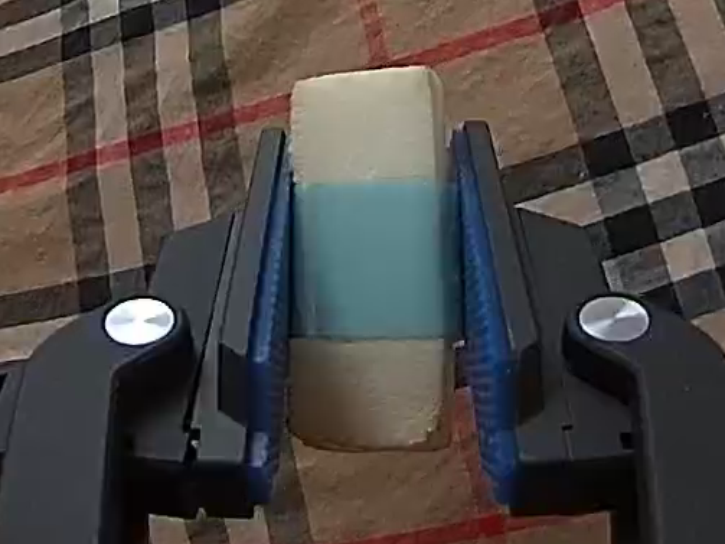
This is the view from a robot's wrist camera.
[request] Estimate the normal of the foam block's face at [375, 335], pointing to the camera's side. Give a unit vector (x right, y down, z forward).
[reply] (-0.18, -0.12, -0.98)
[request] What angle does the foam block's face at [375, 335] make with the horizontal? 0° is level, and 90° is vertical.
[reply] 7°.
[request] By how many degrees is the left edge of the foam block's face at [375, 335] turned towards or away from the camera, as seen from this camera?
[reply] 9° away from the camera.
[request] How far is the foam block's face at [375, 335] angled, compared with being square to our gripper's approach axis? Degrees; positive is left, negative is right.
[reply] 13
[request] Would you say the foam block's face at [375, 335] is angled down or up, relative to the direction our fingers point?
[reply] Up.
